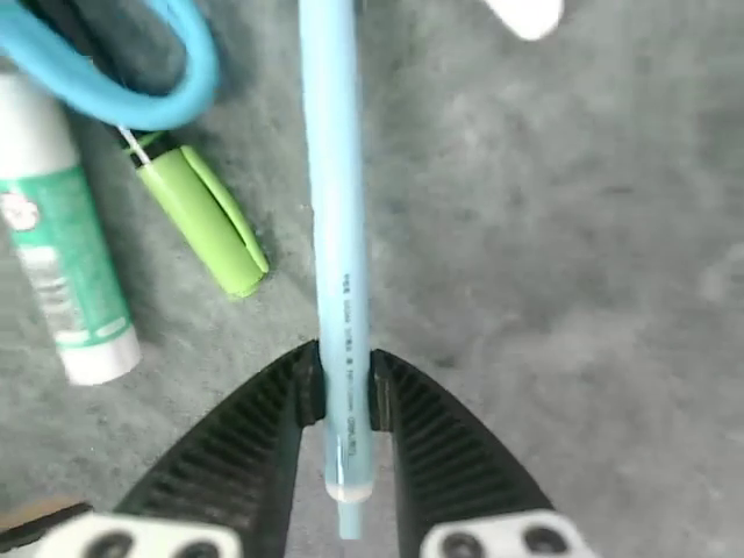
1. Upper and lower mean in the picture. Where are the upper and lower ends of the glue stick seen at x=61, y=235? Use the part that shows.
x=18, y=72 and x=102, y=383
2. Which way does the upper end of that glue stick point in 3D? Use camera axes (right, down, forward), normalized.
x=-0.01, y=-0.90, z=-0.43
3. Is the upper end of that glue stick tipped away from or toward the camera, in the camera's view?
toward the camera
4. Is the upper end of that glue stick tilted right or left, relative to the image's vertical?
left
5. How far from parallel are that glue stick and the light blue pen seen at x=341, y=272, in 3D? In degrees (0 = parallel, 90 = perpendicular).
9°
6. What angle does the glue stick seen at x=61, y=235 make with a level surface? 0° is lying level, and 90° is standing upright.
0°
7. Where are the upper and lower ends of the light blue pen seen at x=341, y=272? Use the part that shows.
x=329, y=0 and x=353, y=539
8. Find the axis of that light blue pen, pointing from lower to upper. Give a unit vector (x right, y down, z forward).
x=-0.03, y=-0.96, z=-0.28
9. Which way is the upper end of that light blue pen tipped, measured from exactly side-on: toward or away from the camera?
toward the camera
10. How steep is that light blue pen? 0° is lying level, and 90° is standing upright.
9°
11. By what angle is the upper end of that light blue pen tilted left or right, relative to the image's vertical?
3° left
